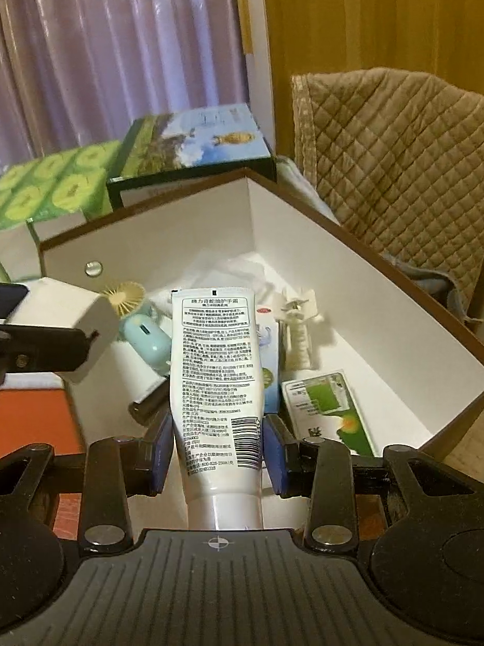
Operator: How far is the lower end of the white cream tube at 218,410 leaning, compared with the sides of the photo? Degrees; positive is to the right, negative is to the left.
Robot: 2
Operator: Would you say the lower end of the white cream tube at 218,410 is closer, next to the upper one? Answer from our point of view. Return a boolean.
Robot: True
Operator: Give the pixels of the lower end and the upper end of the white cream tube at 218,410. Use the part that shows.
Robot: 223,531 and 214,287
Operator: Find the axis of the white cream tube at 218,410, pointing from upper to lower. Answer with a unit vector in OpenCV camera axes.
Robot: x=0.07, y=0.76, z=-0.64
